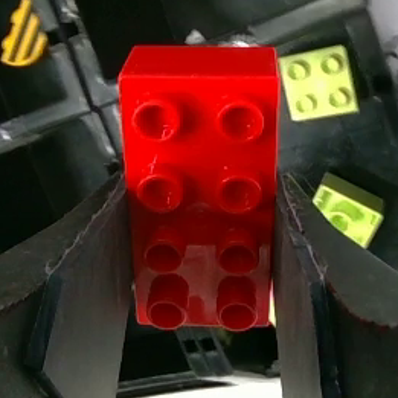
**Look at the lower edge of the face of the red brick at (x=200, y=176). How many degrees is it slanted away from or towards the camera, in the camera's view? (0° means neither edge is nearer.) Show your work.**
Normal (right, down, forward): (-0.09, 0.52, -0.85)
Result: away from the camera by 29°

